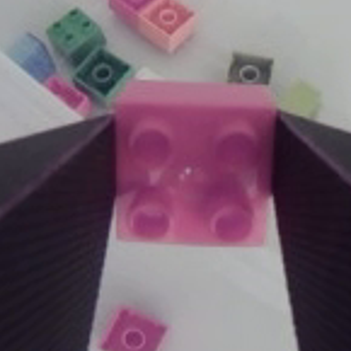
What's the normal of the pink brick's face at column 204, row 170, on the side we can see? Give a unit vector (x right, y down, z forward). [-0.03, 0.41, -0.91]
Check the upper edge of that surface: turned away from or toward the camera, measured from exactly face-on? Toward.
